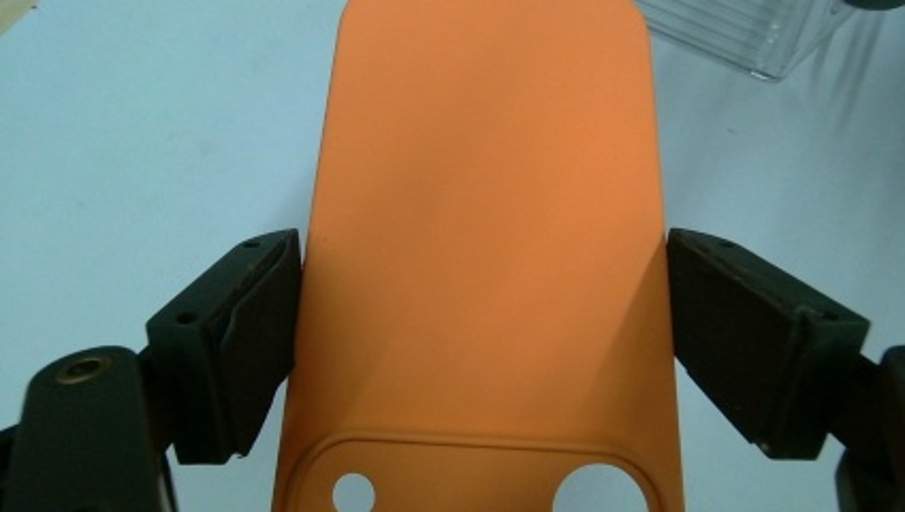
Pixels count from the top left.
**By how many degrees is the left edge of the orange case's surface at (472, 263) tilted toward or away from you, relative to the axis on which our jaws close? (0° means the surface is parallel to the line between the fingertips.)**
0 deg

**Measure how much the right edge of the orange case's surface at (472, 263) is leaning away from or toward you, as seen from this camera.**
away by 2 deg

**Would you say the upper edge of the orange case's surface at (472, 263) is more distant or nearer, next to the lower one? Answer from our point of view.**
more distant

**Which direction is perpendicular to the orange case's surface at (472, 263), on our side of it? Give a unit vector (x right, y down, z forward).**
x=0.00, y=-0.26, z=-0.97

